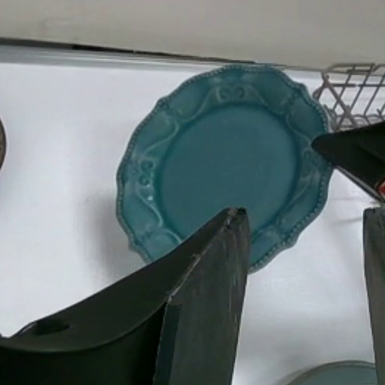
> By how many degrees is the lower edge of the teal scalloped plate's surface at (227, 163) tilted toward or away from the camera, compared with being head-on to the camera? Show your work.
Normal (right, down, forward): x=-0.35, y=-0.19, z=-0.92
Result: 14 degrees toward
